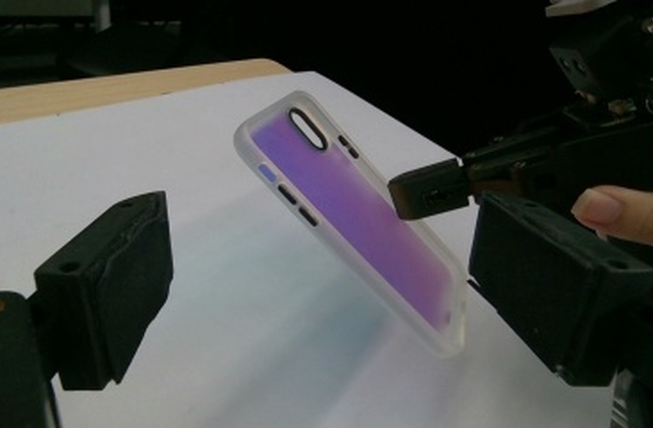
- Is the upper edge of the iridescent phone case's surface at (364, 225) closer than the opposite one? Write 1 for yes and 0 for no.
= 0
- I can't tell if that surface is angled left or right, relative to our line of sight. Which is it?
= right
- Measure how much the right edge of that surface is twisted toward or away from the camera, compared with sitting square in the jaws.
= away from the camera by 39°
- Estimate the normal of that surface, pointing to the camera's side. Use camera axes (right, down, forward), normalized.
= x=0.67, y=-0.56, z=-0.48
